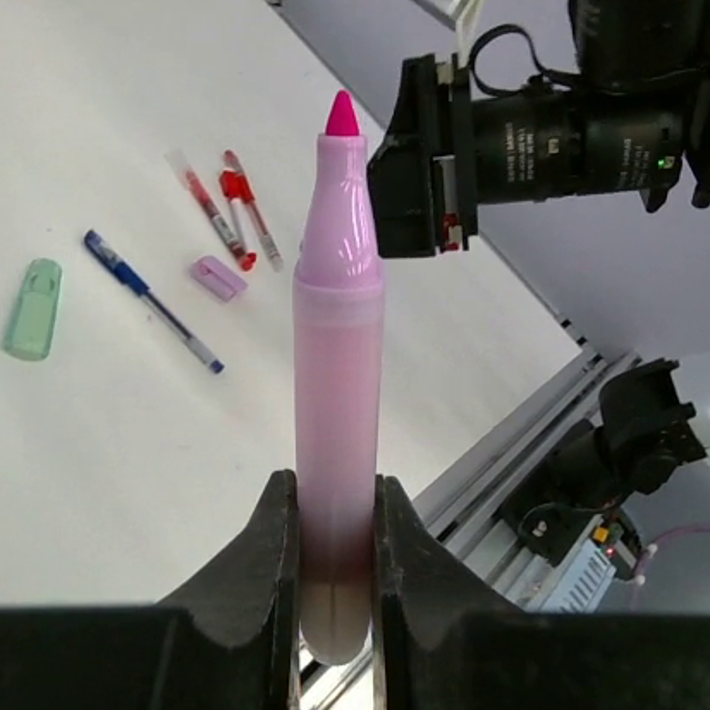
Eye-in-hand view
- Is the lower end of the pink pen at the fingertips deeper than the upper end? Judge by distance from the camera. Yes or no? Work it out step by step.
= Ends: lower column 335, row 666; upper column 341, row 90
Axis, upper to lower (right, down, forward): [-0.02, 0.95, 0.32]
Result: Yes.
